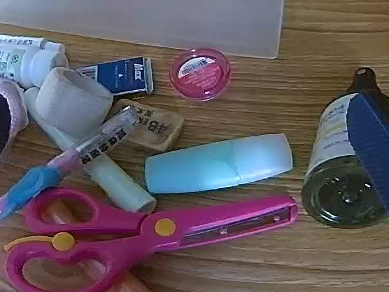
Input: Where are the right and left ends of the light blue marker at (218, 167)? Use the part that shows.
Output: (291, 151) and (143, 178)
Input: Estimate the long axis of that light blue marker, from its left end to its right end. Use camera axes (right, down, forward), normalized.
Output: [0.98, -0.17, -0.10]
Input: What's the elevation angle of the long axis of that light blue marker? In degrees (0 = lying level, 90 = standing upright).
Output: 3 deg.
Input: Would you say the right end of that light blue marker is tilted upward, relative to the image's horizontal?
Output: Yes.
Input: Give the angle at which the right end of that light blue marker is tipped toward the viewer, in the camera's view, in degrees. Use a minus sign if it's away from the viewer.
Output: 3
